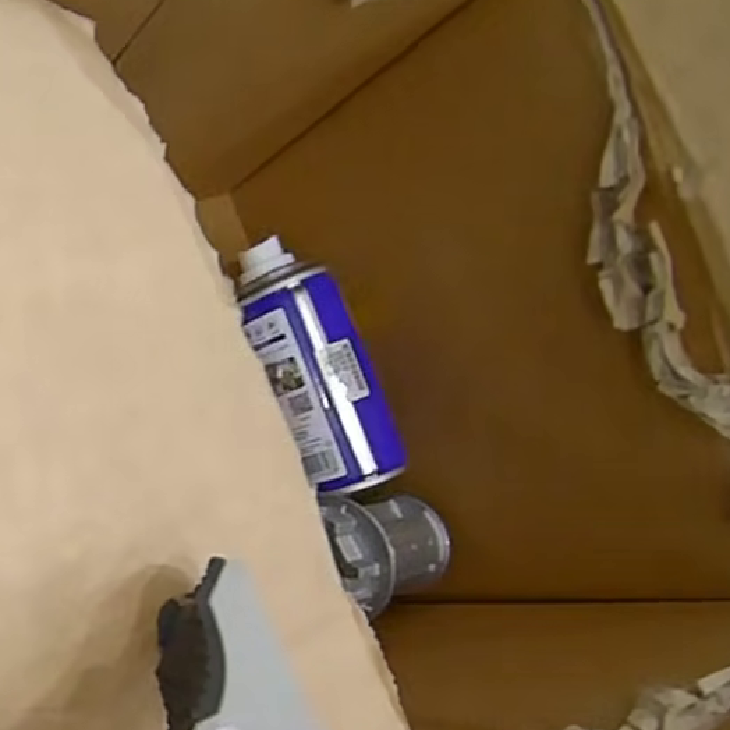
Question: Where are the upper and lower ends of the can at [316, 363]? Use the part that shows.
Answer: [264, 240] and [367, 488]

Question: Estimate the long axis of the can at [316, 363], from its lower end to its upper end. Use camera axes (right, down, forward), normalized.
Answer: x=-0.37, y=-0.92, z=0.07

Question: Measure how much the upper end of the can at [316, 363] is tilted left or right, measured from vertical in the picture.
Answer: Left by 22°

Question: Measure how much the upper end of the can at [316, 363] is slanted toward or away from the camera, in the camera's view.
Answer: Away from the camera by 6°

